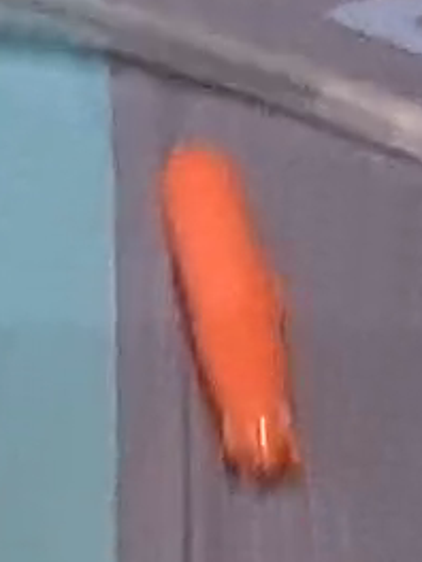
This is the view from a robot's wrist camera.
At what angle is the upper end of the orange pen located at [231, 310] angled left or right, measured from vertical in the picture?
14 degrees left

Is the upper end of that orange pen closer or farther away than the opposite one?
Farther away

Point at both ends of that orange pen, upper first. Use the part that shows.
[188, 142] and [269, 479]

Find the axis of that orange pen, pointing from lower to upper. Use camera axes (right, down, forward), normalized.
(-0.16, -0.70, 0.70)

